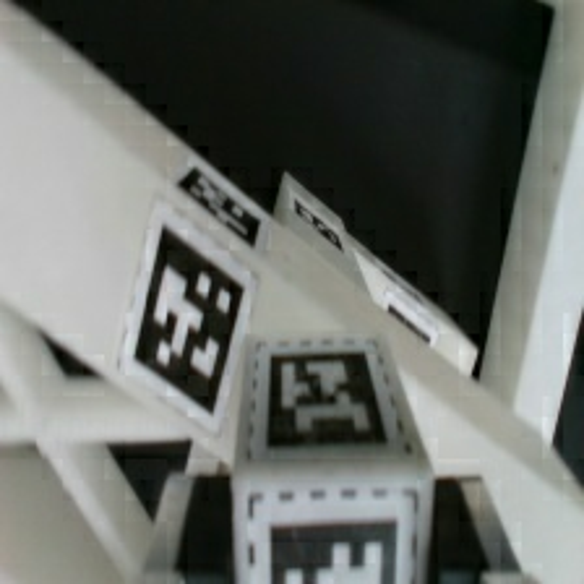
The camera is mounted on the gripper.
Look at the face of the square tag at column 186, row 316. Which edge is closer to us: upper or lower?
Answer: upper
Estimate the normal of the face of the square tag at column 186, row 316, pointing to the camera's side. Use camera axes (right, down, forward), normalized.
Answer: [-0.05, 0.25, -0.97]
